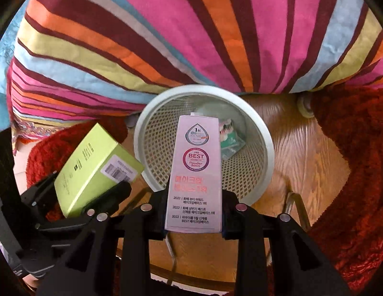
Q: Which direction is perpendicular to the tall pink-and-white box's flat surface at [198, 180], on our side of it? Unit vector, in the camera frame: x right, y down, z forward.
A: x=0.10, y=-0.50, z=-0.86
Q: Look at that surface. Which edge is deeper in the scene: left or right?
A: the right edge
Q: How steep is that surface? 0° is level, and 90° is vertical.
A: 49 degrees
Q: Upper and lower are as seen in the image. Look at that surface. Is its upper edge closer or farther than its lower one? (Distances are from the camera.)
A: farther
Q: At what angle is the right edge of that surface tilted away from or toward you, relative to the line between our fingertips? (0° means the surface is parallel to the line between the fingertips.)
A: 6 degrees away from me
